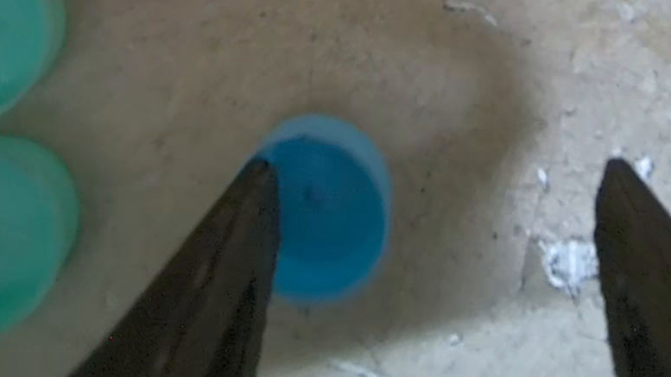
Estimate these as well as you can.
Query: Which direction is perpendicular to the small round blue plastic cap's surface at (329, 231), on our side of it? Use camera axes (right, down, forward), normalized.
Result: x=0.00, y=0.27, z=-0.96
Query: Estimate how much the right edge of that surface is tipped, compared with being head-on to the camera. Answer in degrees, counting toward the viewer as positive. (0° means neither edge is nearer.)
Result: 0
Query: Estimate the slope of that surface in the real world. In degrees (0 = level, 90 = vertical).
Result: 9 degrees
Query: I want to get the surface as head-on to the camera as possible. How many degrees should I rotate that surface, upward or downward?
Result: Turn it up by 19 degrees
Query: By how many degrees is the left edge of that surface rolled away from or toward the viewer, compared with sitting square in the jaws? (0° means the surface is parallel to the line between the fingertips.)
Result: Toward by 10 degrees
